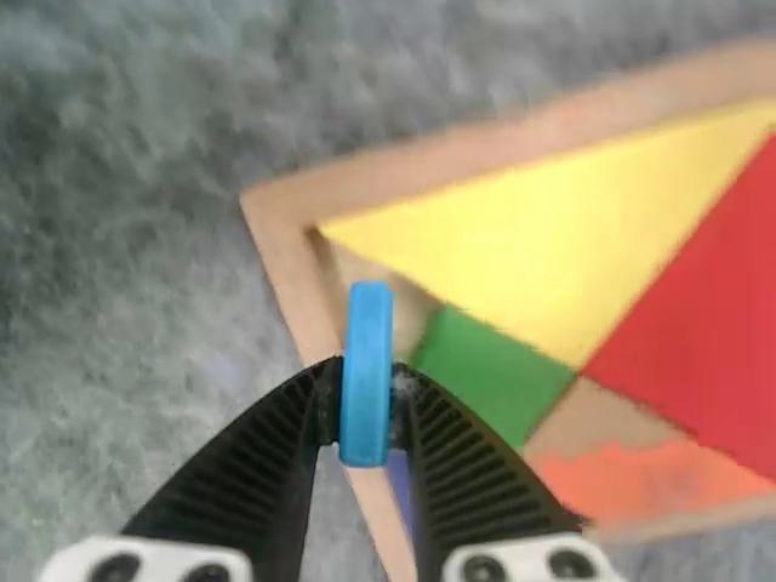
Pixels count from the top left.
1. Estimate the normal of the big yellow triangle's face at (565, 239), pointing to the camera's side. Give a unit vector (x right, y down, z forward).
x=0.01, y=0.40, z=-0.92
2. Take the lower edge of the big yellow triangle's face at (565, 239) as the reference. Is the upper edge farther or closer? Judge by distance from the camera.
closer
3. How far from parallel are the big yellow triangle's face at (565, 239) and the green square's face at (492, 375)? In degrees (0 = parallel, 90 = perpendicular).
2 deg
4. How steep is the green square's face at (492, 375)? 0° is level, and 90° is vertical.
2 deg
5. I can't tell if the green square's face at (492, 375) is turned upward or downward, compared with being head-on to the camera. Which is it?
downward
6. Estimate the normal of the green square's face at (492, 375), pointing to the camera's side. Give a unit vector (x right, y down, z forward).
x=0.00, y=0.42, z=-0.91
